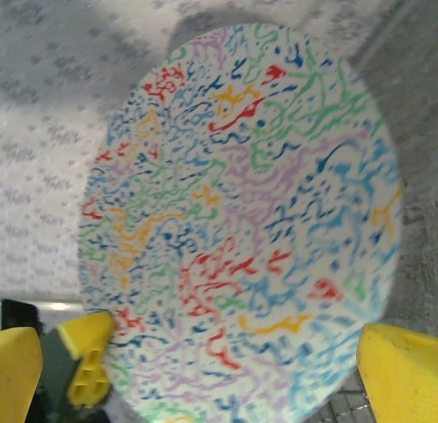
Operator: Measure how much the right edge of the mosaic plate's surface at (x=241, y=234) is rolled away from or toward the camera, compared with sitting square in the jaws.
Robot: 45° toward
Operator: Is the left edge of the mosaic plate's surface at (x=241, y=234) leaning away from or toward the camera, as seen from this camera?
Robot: away
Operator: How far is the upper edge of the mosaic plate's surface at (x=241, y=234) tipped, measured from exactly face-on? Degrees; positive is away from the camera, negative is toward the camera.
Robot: 7
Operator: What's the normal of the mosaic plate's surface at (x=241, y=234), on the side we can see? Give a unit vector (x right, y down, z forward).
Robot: (-0.66, -0.14, -0.74)
